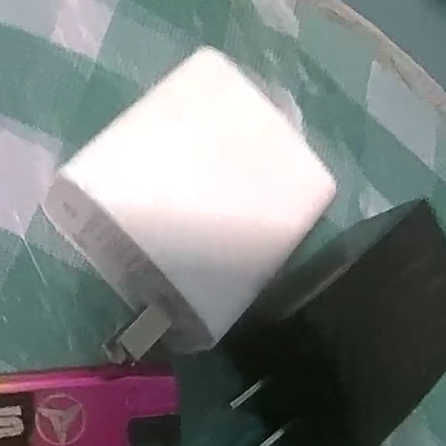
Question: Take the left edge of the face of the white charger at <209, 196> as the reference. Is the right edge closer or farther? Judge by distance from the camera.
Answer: Farther.

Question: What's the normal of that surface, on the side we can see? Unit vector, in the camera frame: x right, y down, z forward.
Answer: (0.46, -0.28, -0.84)

